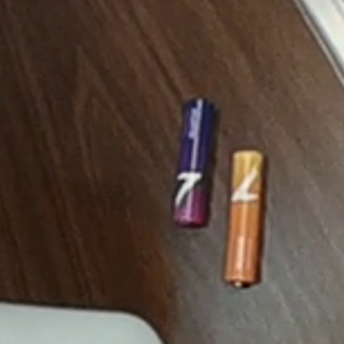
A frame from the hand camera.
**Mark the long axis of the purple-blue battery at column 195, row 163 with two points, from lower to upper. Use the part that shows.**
column 188, row 226 and column 201, row 99

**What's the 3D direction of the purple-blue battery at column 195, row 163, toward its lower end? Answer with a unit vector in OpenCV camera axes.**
(-0.10, 0.97, -0.22)

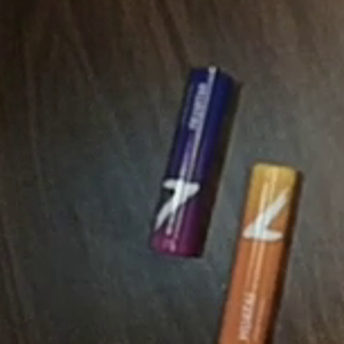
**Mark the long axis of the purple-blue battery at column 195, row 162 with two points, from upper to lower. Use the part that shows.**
column 217, row 68 and column 174, row 255

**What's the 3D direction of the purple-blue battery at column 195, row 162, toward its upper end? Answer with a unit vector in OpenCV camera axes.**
(0.23, -0.97, 0.03)

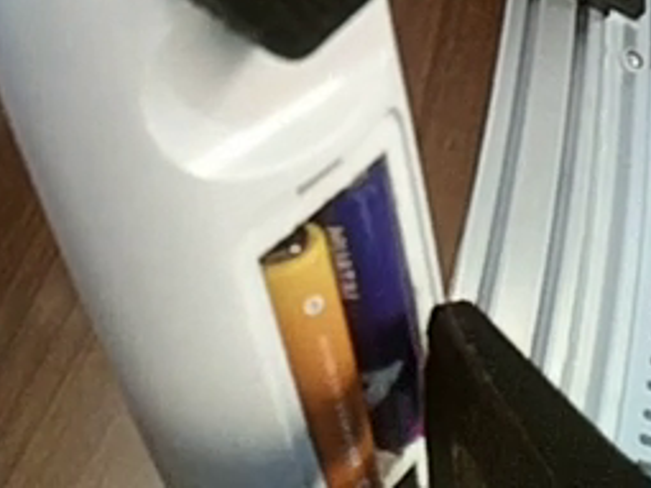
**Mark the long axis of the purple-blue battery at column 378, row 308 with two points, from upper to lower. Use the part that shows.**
column 353, row 167 and column 402, row 450

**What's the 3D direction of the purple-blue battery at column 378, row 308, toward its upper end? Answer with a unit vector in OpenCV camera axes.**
(-0.17, -0.81, -0.55)

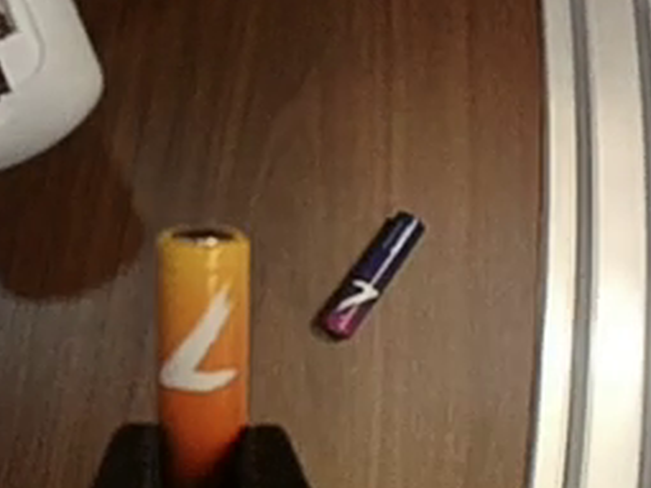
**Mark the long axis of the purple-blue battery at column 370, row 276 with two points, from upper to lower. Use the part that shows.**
column 411, row 216 and column 328, row 336

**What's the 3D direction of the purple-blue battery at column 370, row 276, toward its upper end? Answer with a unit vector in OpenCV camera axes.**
(0.56, -0.77, 0.31)

